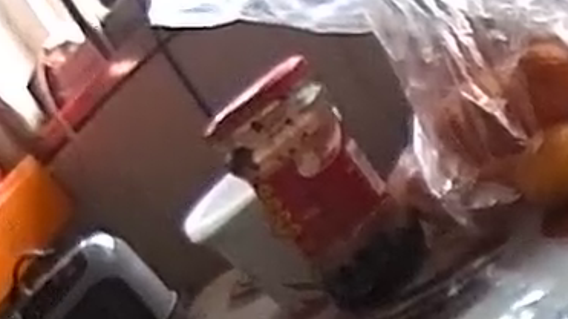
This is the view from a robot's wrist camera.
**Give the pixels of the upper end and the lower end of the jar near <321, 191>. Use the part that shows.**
<252, 83> and <393, 297>

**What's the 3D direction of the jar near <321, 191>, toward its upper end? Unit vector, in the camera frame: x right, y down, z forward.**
[-0.57, -0.80, -0.17]

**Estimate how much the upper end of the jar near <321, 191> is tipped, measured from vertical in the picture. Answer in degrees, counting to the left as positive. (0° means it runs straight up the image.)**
33

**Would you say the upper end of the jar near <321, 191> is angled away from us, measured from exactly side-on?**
no

